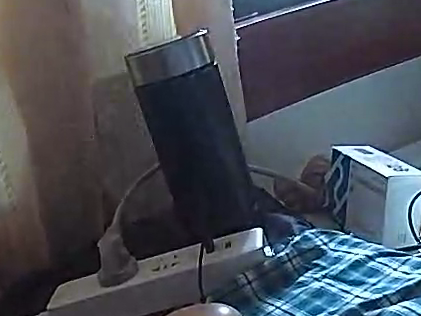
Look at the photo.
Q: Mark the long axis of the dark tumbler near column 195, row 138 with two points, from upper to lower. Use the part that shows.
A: column 165, row 40 and column 225, row 235
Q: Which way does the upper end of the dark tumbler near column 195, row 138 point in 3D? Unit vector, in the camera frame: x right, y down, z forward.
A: x=-0.29, y=-0.93, z=-0.23
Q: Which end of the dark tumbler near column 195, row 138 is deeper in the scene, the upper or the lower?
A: lower
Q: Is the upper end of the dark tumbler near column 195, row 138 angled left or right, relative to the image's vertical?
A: left
